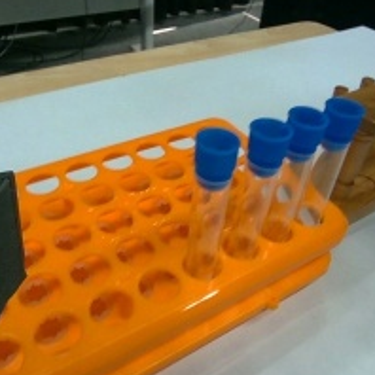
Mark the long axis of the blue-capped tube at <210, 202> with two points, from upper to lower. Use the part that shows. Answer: <222, 128> and <198, 278>
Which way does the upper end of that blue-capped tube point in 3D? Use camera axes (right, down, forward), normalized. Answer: [0.07, -0.72, -0.69]
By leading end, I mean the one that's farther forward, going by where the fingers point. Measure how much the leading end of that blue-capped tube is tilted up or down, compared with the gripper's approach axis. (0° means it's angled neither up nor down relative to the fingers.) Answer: down by 66°
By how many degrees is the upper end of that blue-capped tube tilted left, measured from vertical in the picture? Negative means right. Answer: -9
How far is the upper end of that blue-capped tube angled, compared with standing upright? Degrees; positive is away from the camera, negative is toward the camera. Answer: -3
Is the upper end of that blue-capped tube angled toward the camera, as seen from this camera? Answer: yes
